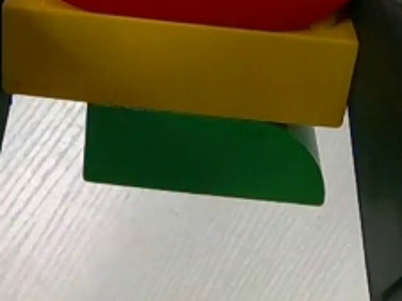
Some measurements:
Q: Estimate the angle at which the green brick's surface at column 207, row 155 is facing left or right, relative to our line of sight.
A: 5° left
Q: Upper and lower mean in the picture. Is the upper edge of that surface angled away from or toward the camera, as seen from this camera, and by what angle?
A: 36° toward
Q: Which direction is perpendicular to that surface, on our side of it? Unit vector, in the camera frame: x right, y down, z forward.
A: [-0.08, 0.58, -0.81]
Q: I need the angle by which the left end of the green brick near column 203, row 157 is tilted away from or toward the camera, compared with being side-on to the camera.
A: 1° away
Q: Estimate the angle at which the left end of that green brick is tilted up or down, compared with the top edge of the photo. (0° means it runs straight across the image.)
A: 6° up
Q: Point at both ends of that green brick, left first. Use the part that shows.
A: column 82, row 144 and column 325, row 169
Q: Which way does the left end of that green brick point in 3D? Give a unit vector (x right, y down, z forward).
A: [-1.00, -0.09, 0.03]
